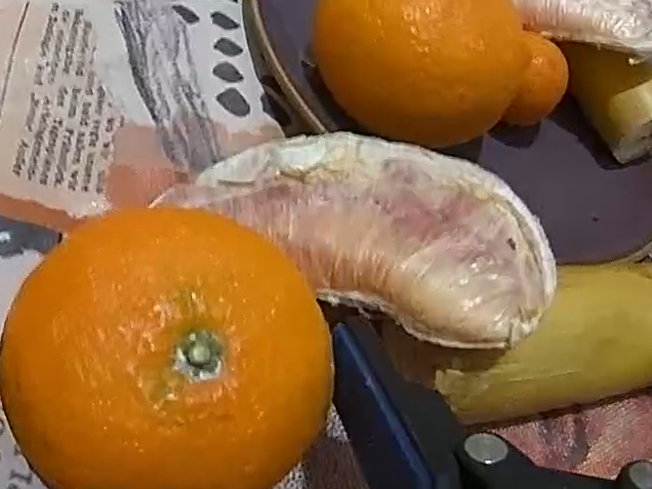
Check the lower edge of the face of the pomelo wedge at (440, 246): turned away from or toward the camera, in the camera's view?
toward the camera

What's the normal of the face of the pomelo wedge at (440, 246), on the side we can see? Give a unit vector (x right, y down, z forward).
(-0.18, -0.44, -0.88)

